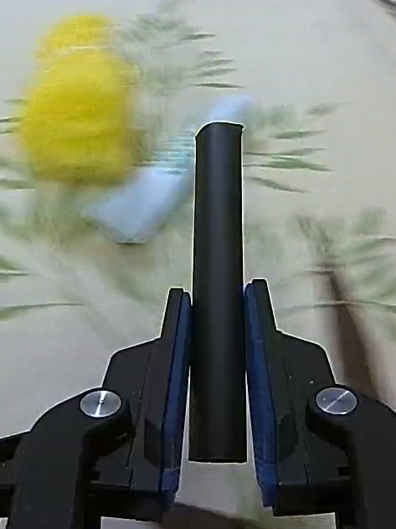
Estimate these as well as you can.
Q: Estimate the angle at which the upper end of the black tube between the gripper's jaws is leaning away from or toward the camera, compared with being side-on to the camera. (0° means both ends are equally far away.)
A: 25° away
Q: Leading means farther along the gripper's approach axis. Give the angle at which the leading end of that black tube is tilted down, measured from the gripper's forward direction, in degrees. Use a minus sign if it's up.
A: -40
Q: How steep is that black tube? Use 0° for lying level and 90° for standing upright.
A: 11°
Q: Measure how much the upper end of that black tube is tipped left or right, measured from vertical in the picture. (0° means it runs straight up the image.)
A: 0°
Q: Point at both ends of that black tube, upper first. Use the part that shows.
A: column 217, row 122 and column 217, row 461
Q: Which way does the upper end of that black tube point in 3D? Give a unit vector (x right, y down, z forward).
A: x=0.02, y=-0.91, z=0.42
